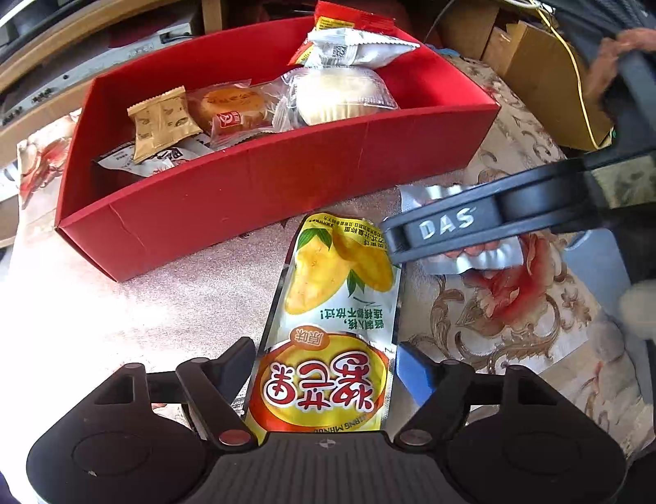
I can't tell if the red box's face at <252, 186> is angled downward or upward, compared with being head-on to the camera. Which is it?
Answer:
Downward
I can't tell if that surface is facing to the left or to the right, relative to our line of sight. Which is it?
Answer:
To the right
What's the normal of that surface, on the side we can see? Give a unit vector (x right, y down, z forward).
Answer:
[0.41, 0.81, -0.41]
